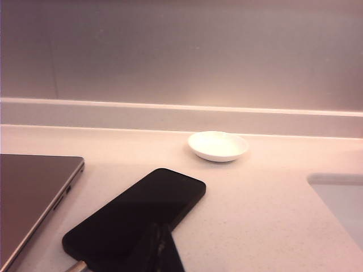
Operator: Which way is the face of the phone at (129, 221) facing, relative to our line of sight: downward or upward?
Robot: up
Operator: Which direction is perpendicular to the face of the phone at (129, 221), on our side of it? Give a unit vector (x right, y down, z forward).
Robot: [0.03, -0.92, -0.40]
